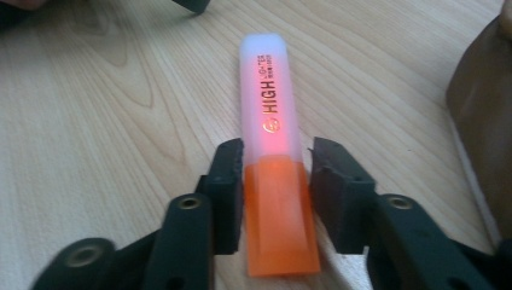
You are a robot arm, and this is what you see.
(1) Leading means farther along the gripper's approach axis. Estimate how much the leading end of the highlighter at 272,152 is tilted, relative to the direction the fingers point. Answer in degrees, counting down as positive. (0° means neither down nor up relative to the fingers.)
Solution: -43
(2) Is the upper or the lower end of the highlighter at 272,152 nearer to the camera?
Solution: The lower end.
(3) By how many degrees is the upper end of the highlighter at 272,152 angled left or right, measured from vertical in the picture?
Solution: 7 deg left.
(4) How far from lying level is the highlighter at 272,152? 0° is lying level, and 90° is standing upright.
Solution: 2 deg.
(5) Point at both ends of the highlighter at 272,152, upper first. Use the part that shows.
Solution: 258,33 and 286,275
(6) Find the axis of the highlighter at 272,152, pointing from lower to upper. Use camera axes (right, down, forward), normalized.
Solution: [-0.07, -0.87, 0.49]
